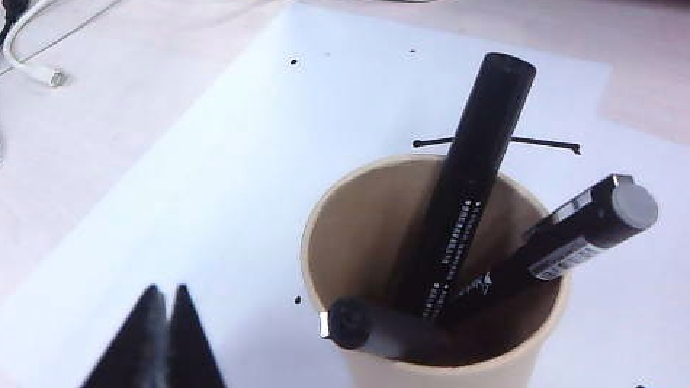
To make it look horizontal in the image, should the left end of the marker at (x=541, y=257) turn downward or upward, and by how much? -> turn it upward by 32°
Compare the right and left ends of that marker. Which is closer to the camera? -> the right end
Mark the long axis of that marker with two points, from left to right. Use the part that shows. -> (x=441, y=320) and (x=646, y=191)
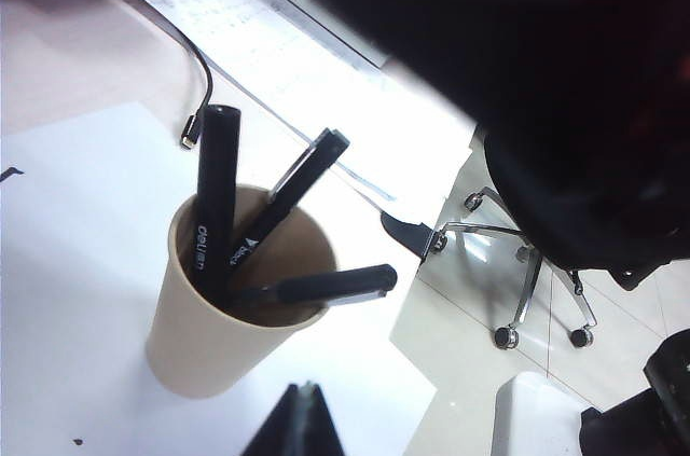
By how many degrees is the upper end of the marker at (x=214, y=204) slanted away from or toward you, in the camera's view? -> toward me by 24°
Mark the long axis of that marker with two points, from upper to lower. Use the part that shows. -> (x=223, y=105) and (x=206, y=304)
